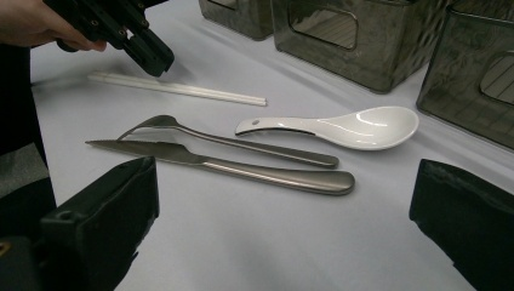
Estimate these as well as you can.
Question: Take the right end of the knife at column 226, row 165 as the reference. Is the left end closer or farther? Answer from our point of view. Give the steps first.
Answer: Ends: left column 87, row 137; right column 353, row 191
Axis, right to left (right, down, forward): [-0.92, -0.15, 0.36]
Result: Farther

